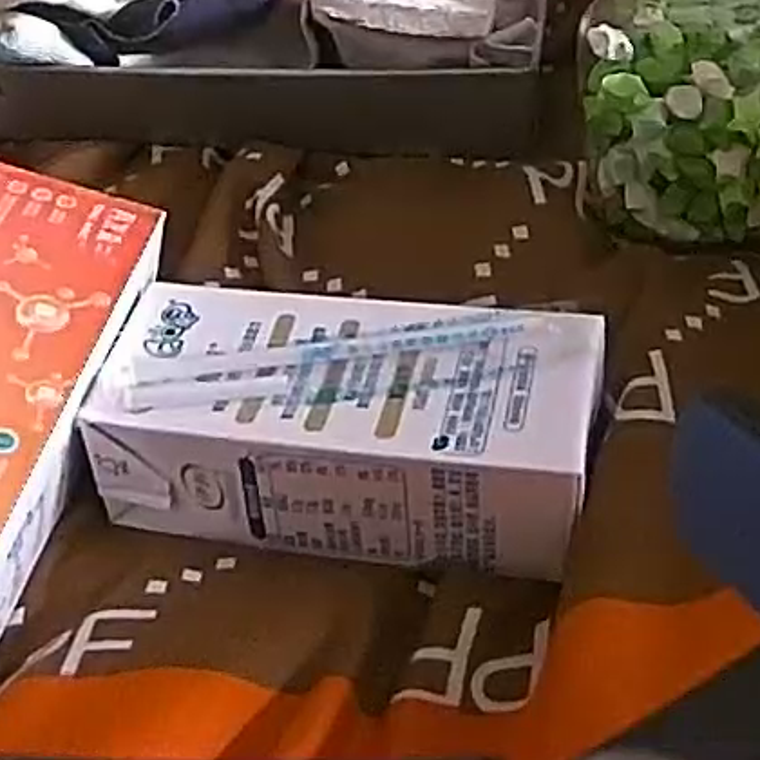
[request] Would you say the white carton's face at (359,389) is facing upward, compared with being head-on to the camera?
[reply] yes
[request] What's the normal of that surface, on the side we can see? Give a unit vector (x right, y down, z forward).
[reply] x=-0.07, y=-0.73, z=-0.68
